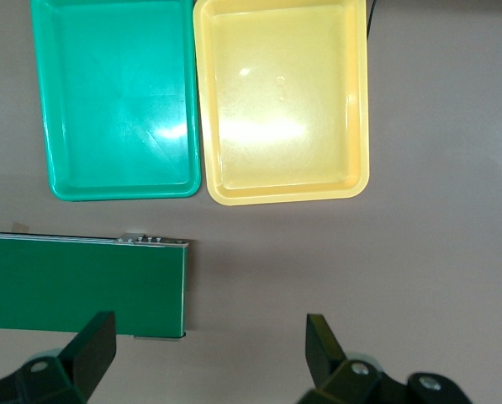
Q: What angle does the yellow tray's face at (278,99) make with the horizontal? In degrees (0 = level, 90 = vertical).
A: 0°
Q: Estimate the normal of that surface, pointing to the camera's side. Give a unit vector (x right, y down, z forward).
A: [0.04, 0.12, -0.99]
